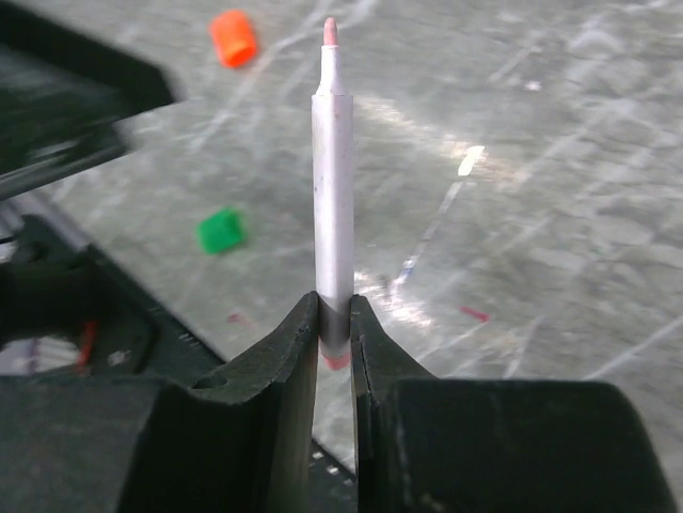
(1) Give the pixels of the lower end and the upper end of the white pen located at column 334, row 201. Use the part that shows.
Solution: column 335, row 369 and column 332, row 18
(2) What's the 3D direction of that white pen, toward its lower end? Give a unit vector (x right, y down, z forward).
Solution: [0.01, 0.96, 0.26]
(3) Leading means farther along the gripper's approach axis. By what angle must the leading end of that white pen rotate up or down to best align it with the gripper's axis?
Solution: Turn it 55° down.
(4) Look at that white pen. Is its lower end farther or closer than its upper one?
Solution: Farther.
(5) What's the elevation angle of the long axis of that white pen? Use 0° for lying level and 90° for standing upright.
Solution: 15°.
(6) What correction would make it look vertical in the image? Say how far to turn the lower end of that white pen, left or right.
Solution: Turn it 1° left.
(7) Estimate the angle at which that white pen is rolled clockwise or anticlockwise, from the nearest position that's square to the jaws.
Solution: 0°.
